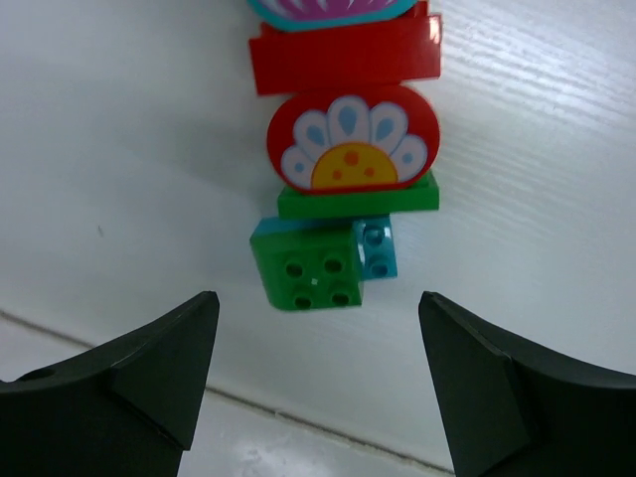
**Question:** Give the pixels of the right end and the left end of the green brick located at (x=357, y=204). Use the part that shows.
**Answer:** (x=439, y=198) and (x=278, y=210)

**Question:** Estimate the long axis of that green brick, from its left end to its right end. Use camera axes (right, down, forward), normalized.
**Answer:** (0.98, -0.06, -0.20)

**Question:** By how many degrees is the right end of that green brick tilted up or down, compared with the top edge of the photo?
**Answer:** 4 degrees up

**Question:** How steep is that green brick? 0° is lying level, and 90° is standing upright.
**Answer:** 1 degree

